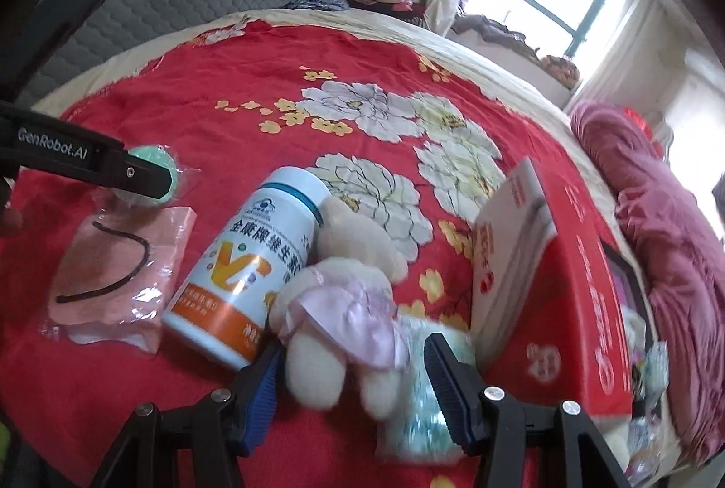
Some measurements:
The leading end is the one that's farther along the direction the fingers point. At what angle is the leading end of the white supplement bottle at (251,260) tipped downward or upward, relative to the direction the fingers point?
Upward by 40 degrees
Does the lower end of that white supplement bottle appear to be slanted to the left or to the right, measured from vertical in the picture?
To the left
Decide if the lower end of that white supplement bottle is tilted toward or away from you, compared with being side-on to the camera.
Toward me
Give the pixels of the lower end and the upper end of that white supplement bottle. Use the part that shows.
(200,351) and (311,173)
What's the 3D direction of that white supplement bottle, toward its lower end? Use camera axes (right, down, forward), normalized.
(-0.30, 0.73, -0.61)
